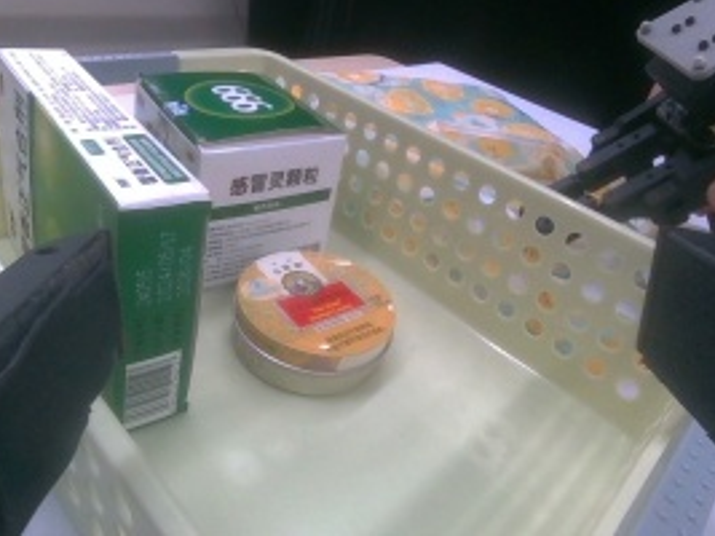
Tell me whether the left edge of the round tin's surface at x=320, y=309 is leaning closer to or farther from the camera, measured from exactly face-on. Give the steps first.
Normal (right, down, forward): x=0.22, y=-0.76, z=-0.61
Result: Closer
